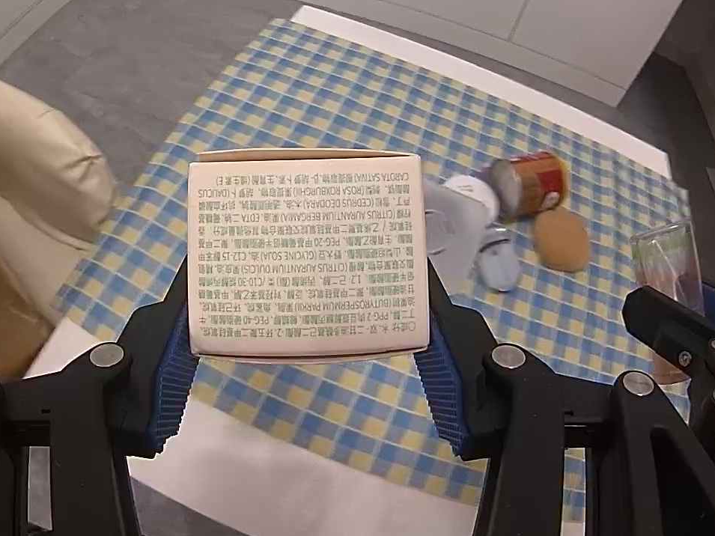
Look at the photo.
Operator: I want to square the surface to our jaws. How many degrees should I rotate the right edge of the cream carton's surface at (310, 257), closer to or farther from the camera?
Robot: 0 deg
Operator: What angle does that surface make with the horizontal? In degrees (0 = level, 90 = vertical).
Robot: 24 deg
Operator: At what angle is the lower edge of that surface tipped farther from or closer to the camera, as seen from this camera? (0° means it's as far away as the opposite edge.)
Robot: closer to the camera by 2 deg
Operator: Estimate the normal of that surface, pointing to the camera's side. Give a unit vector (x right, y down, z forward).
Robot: (0.13, -0.01, -0.99)
